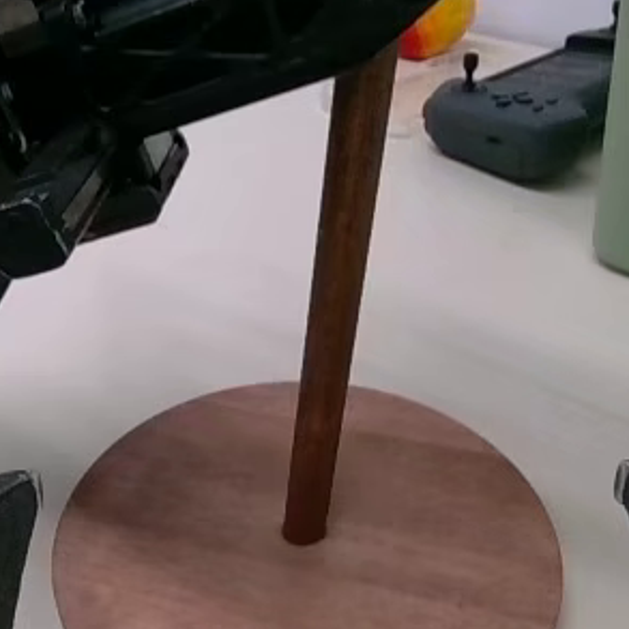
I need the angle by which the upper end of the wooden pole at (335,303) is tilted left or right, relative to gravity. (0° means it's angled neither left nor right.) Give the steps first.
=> Ends: upper (370,43); lower (303,545)
Axis, lower to upper (right, down, forward): (0.09, -0.79, -0.61)
Up: (0.04, -0.83, -0.55)
Result: 3 degrees right.
